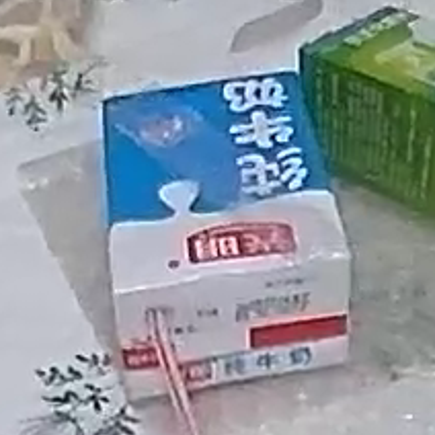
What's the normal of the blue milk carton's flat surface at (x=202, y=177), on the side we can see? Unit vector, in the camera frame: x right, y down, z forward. x=-0.09, y=-0.80, z=-0.59
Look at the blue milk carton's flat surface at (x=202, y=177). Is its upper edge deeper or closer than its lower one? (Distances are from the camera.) Deeper
